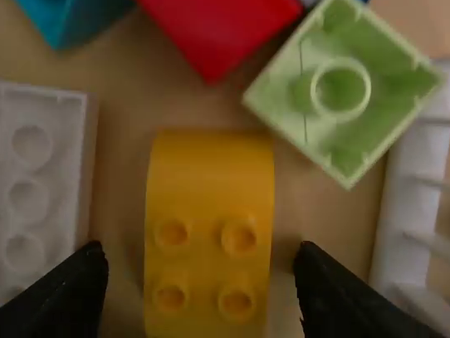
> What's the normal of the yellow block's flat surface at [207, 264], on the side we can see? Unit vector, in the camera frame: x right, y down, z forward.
(-0.02, 0.15, -0.99)
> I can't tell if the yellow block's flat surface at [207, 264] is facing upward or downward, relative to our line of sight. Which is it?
Down.
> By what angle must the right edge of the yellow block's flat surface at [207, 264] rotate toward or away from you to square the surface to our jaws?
Turn it away from me by 6 degrees.
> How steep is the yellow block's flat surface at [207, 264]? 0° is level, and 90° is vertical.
3 degrees.
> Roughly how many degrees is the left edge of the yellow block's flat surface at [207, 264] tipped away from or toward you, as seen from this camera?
Away by 5 degrees.
